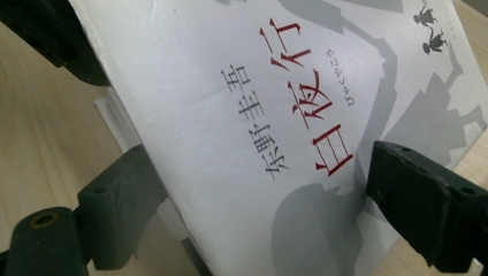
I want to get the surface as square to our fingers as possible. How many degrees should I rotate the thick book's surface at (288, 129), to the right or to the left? Turn it 27 degrees to the left.
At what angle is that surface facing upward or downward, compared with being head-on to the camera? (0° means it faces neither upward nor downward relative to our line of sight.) 9 degrees upward.
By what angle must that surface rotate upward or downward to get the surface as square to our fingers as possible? Turn it 24 degrees downward.
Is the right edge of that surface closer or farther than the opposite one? Farther.
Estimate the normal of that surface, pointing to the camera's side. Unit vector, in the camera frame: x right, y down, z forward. x=0.42, y=-0.09, z=-0.90
